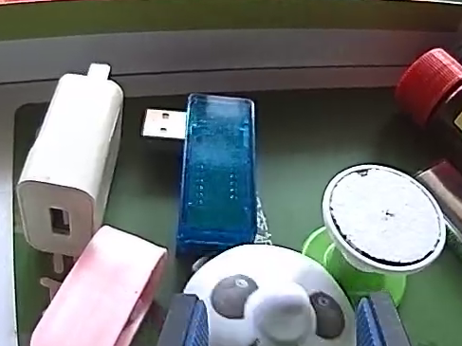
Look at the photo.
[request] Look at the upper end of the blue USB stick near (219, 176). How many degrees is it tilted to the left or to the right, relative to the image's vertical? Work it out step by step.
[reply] Ends: upper (220, 95); lower (218, 257)
Result: To the right by 1 degree.
